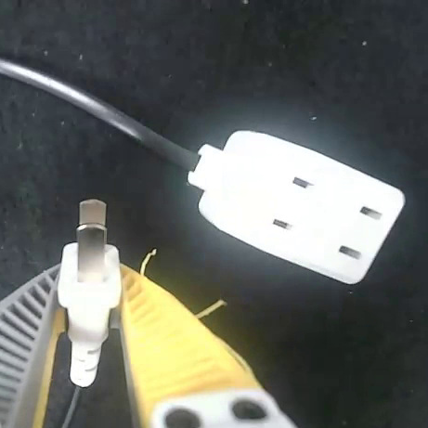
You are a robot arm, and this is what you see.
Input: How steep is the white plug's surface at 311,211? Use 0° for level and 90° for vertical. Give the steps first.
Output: Normal (right, down, forward): (0.16, 0.19, -0.97)
Up: (0.27, 0.16, -0.95)
Result: 6 degrees
